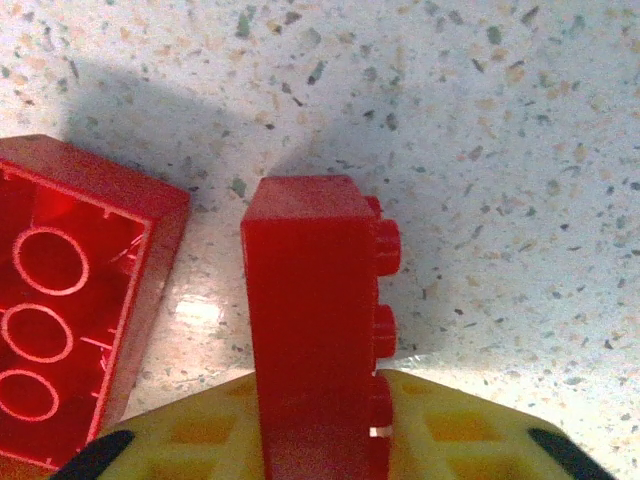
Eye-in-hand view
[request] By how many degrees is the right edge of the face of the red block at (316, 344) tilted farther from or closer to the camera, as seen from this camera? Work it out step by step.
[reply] Normal (right, down, forward): x=0.07, y=0.32, z=-0.94
Result: 4° farther from the camera
